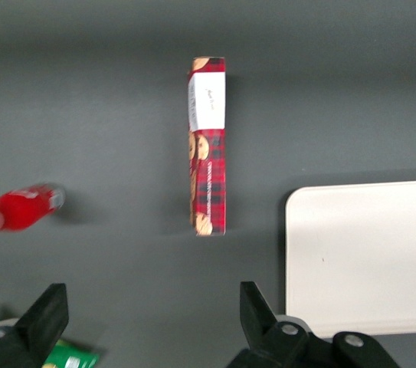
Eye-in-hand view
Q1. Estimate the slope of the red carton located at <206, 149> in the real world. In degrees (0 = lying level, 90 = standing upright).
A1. 1°.

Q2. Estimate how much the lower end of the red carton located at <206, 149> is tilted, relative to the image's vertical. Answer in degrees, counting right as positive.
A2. 1

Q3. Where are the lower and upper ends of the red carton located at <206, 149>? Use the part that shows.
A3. <208, 235> and <205, 56>

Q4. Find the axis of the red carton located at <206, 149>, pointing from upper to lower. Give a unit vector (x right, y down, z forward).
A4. (0.01, 0.99, 0.10)

